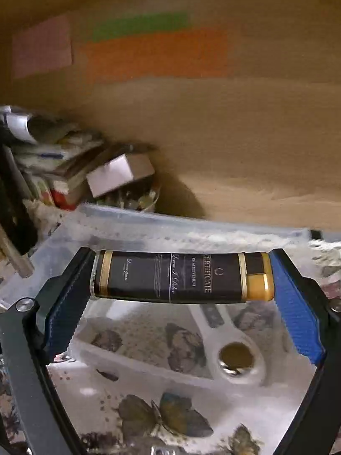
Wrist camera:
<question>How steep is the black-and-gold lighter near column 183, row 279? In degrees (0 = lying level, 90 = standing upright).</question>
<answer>3°</answer>
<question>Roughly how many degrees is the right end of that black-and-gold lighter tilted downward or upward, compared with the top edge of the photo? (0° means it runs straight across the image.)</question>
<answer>1° down</answer>
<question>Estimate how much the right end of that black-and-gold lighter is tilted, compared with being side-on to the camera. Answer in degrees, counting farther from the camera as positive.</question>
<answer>-2</answer>
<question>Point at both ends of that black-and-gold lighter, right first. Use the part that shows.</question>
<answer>column 275, row 277 and column 91, row 274</answer>
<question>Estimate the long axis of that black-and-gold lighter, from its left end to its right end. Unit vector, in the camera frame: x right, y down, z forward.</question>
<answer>(1.00, 0.01, -0.09)</answer>
